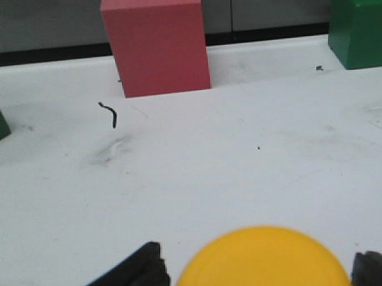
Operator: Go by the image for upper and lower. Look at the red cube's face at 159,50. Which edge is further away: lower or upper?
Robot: lower
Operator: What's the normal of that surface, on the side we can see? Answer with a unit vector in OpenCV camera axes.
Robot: (0.08, 0.63, -0.77)
